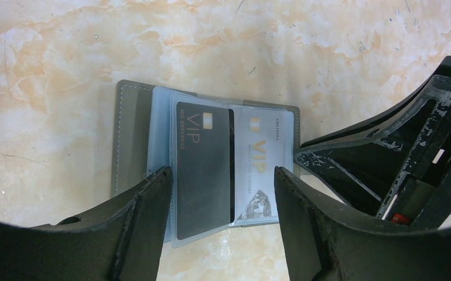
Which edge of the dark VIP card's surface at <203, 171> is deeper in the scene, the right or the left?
The right edge
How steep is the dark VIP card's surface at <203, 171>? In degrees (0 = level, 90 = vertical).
21 deg
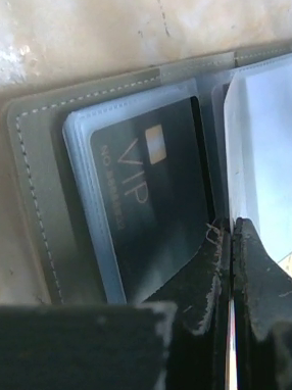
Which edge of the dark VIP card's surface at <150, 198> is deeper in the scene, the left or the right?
The right edge
